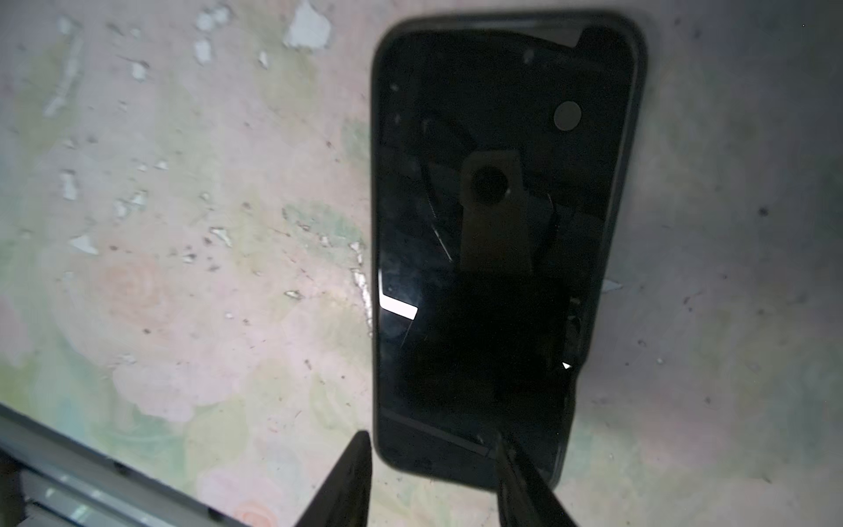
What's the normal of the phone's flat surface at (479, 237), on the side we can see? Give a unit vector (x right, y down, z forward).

(-0.21, 0.21, -0.95)

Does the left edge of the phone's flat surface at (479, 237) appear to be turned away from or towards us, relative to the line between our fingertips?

away

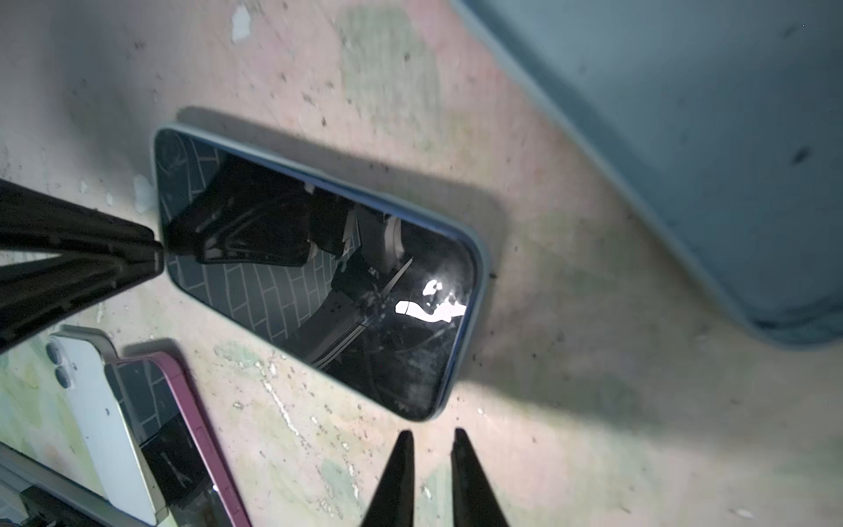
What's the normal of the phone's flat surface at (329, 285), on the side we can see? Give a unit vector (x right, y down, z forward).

(-0.35, 0.22, -0.91)

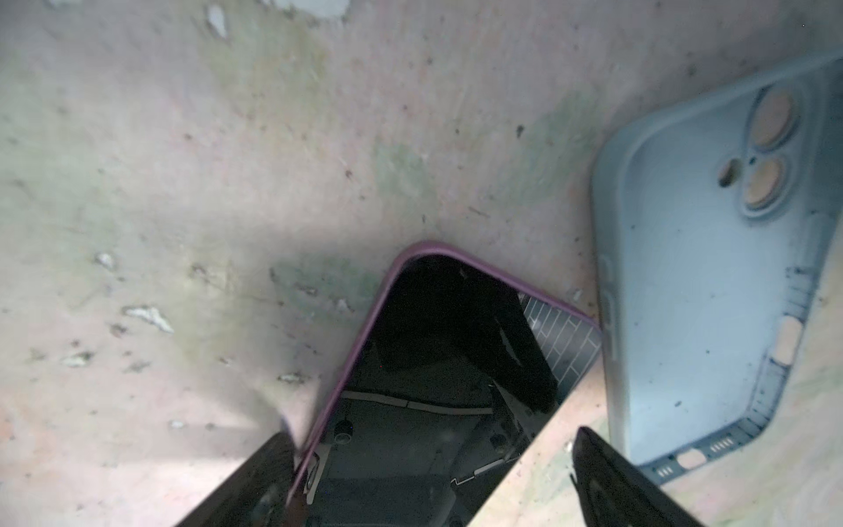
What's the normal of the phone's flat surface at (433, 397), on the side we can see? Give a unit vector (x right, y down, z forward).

(0.18, 0.35, -0.92)

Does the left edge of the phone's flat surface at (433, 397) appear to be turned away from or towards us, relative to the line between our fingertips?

towards

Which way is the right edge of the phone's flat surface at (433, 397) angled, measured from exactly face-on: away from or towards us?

away

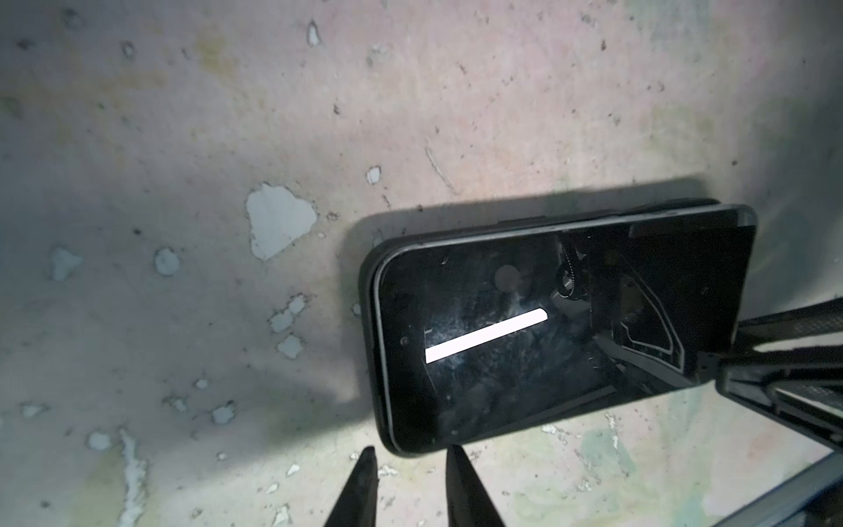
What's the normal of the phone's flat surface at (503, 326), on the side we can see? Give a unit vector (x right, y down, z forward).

(0.25, 0.19, -0.95)

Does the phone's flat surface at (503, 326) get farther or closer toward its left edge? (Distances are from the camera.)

closer

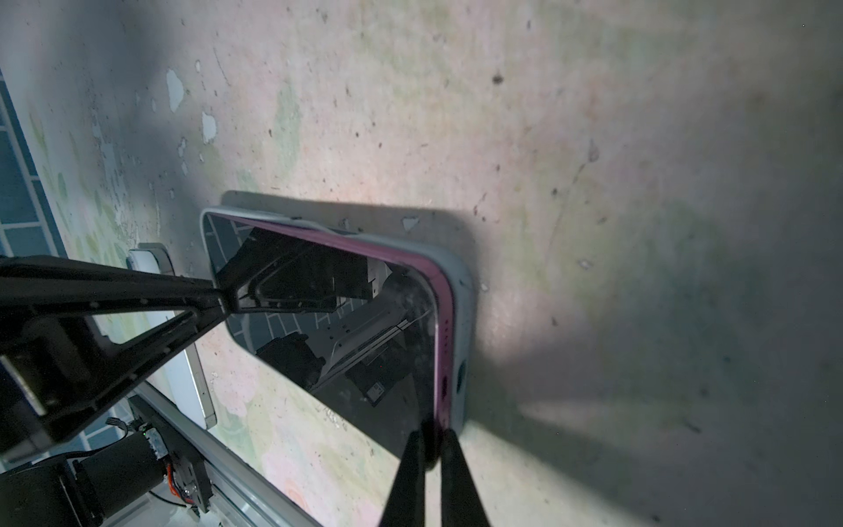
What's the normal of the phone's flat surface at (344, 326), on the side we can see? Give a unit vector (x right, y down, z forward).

(-0.56, 0.22, -0.80)

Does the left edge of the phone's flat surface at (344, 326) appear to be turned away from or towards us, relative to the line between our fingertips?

away

